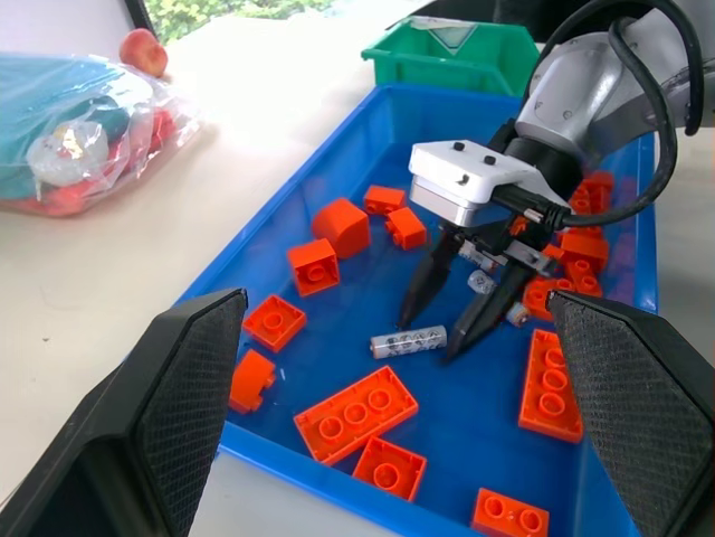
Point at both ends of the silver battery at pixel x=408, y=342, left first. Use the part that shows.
x=370, y=348 and x=447, y=336
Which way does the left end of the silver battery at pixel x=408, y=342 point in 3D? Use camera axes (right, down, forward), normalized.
[-0.98, 0.14, -0.10]
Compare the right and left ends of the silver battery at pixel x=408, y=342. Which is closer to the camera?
the left end
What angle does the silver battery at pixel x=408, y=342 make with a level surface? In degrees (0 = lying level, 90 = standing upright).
3 degrees
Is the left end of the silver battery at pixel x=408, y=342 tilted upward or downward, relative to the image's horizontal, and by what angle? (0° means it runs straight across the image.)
downward by 9 degrees
